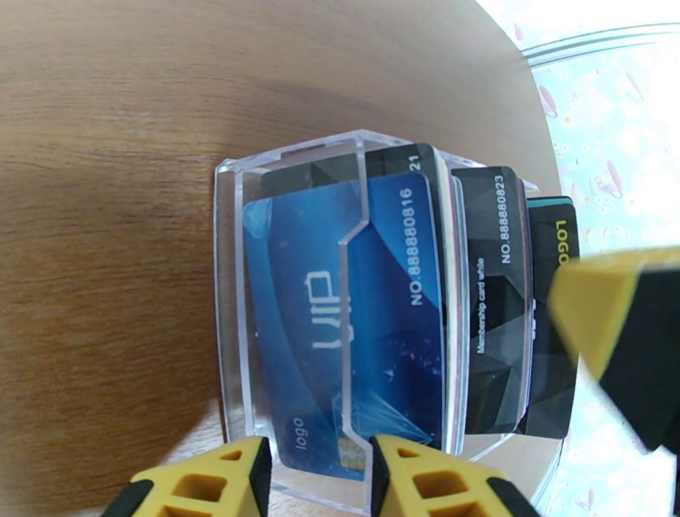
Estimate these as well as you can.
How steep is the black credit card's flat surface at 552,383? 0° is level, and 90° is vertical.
53°
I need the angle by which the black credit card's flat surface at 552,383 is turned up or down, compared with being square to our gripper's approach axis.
22° up
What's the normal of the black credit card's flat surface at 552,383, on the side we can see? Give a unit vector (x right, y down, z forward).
(-0.20, 0.07, -0.98)
